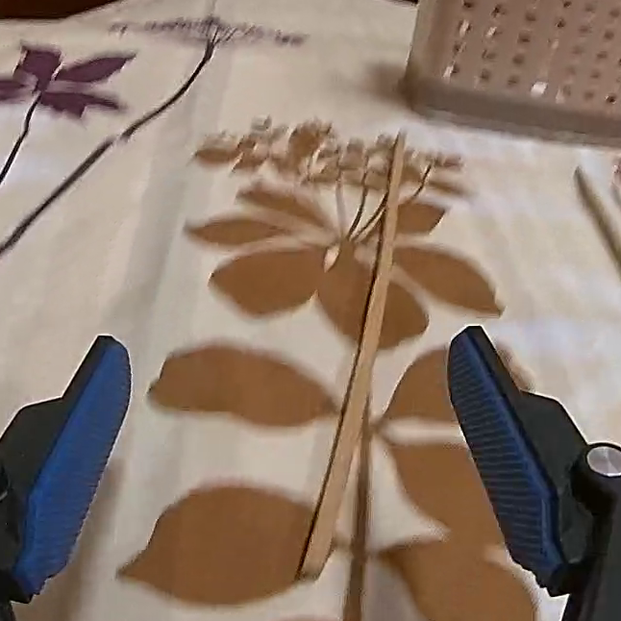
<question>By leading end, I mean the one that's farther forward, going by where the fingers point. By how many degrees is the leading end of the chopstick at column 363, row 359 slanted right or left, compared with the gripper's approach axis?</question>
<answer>15 degrees right</answer>
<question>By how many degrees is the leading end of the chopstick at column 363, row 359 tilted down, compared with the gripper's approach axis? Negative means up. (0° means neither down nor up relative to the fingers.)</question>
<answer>-18</answer>
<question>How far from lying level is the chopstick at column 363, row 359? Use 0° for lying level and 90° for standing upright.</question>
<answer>0 degrees</answer>
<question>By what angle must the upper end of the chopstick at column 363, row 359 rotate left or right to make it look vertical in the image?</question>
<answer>turn it 12 degrees left</answer>
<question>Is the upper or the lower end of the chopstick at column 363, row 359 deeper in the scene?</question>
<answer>the upper end</answer>
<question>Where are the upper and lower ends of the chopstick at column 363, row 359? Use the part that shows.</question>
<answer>column 404, row 133 and column 313, row 580</answer>
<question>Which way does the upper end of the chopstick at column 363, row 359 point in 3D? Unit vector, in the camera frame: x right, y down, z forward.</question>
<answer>[0.21, -0.68, 0.70]</answer>
